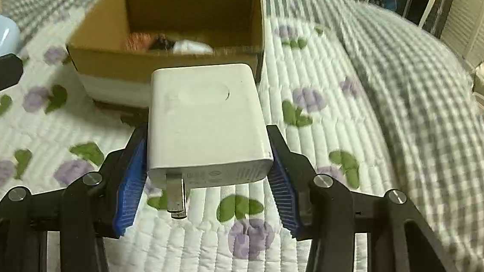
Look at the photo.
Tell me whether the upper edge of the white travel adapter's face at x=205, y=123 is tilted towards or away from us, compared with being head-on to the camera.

Away

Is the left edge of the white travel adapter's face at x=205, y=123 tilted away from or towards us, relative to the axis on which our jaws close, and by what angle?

1° away

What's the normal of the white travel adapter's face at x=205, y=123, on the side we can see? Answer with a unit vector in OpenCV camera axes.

[0.09, -0.47, -0.88]

